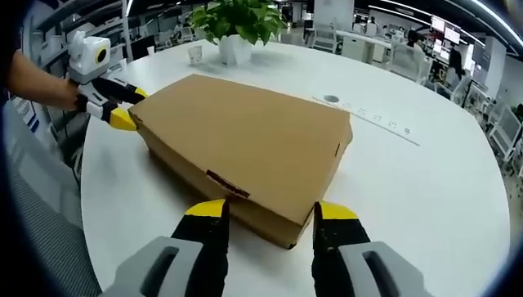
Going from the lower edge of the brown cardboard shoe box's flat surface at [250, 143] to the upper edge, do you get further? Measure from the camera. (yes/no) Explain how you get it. Normal (right, down, forward): (-0.04, -0.71, -0.71)
Result: Yes
